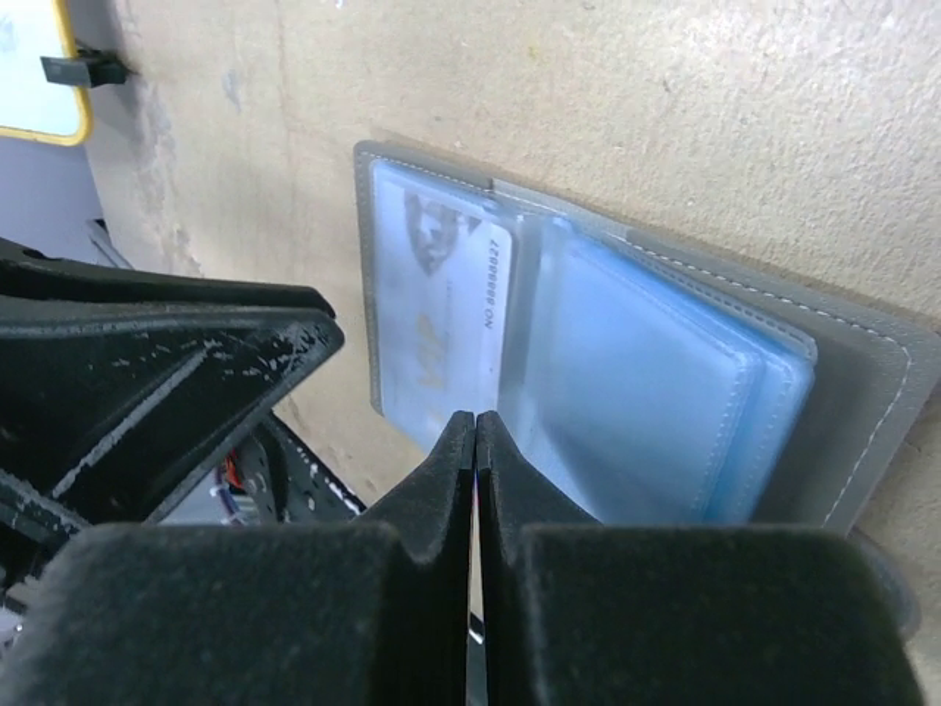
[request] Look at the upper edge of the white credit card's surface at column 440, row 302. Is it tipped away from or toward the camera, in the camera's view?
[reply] Toward.
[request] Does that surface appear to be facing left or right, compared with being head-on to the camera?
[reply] Left.
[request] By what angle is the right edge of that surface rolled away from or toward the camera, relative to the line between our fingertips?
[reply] 48° toward.
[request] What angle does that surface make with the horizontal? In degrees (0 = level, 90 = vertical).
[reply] 1°.
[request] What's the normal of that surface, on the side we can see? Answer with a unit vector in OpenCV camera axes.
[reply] x=-0.75, y=0.31, z=-0.58
